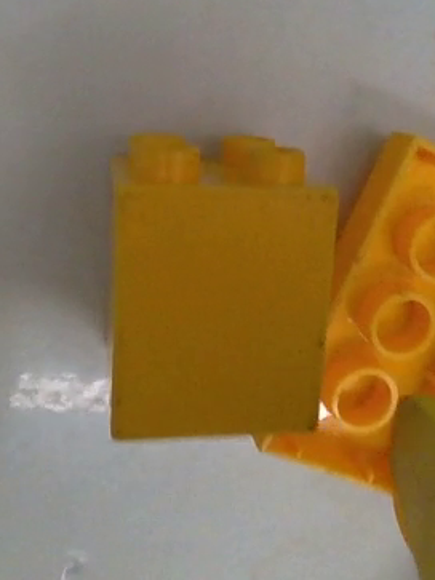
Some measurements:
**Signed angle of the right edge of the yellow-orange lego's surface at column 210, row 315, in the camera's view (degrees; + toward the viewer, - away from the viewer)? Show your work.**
Normal (right, down, forward): (0.19, 0.32, -0.93)
Result: -11

